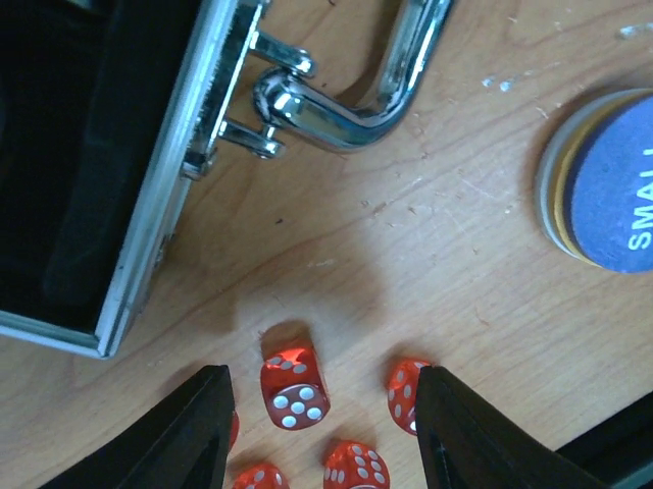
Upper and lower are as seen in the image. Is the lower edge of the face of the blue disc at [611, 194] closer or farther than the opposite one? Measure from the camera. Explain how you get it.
Normal (right, down, forward): (0.09, 0.32, -0.94)
Result: farther
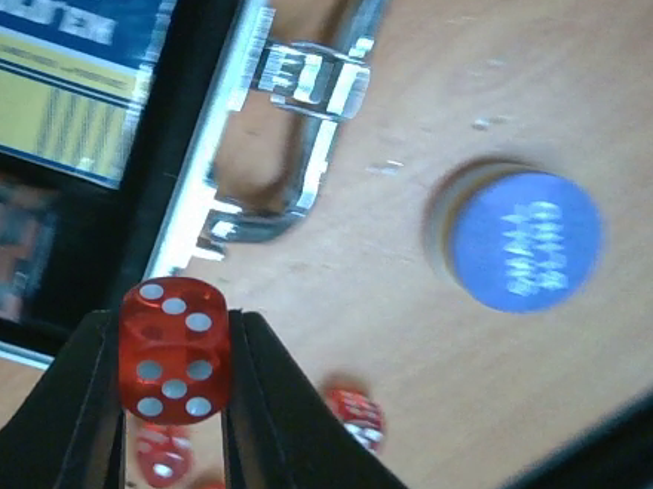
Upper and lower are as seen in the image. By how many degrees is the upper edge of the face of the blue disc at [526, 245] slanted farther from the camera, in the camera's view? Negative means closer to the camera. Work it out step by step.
Normal (right, down, forward): (0.22, 0.36, -0.91)
Result: -23
